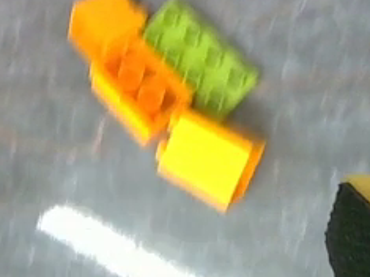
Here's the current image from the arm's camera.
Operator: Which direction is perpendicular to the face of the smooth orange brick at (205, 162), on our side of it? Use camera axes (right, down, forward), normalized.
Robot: [-0.31, 0.10, -0.95]
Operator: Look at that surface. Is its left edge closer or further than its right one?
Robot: Further
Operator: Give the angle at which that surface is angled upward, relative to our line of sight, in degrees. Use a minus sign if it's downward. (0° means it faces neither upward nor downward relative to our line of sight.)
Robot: -8
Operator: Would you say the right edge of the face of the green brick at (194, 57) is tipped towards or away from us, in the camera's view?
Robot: Towards
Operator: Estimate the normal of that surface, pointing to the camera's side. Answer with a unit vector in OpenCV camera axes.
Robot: [-0.27, 0.04, -0.96]
